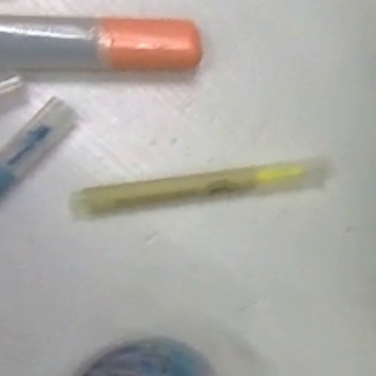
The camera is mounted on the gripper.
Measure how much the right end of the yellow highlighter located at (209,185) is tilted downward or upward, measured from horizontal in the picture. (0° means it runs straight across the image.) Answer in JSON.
{"direction": "up", "degrees": 7}
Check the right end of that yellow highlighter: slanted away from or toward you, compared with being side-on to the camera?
away
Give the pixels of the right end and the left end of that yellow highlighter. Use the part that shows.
(331,169) and (72,202)
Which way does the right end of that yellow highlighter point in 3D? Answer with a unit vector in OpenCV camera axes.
[0.96, -0.14, 0.24]
